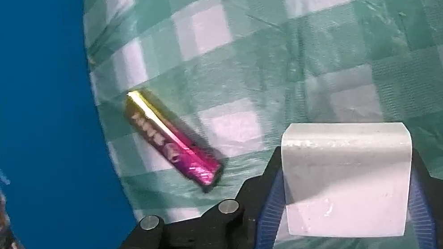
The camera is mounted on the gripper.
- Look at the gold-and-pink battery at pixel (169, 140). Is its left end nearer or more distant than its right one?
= More distant
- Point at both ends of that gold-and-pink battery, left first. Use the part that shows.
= (126, 95) and (215, 182)
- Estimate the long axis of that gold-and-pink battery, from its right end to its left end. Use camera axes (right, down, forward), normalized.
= x=-0.75, y=-0.59, z=0.31
